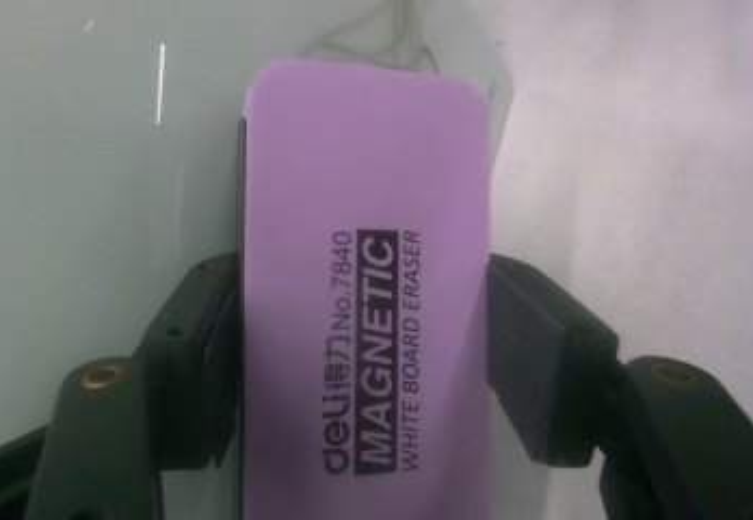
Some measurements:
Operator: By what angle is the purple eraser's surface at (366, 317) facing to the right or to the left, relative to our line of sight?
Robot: right by 19 degrees
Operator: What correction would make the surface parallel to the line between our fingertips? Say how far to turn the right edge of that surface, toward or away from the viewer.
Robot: turn it toward the viewer by 12 degrees
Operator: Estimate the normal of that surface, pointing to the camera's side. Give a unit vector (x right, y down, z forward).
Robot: (0.34, -0.08, -0.94)
